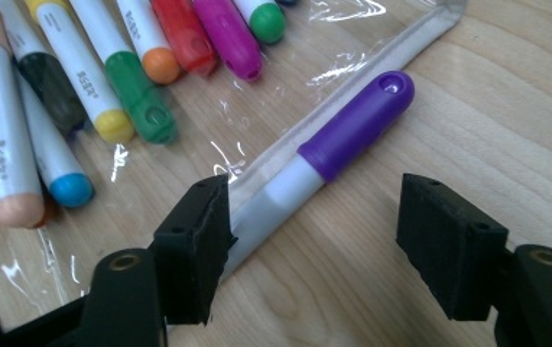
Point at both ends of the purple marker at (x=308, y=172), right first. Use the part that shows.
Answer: (x=409, y=77) and (x=211, y=262)
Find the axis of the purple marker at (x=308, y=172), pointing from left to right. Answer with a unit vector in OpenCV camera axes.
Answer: x=0.72, y=-0.68, z=-0.10
